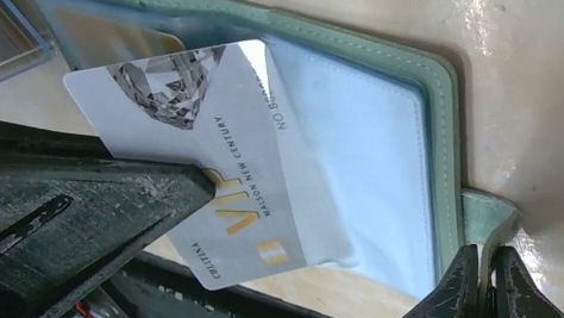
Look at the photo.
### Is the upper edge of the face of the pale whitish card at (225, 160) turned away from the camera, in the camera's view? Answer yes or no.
no

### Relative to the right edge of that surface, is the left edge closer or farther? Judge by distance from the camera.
farther

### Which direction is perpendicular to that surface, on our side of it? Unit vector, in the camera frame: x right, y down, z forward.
[-0.17, 0.55, -0.82]

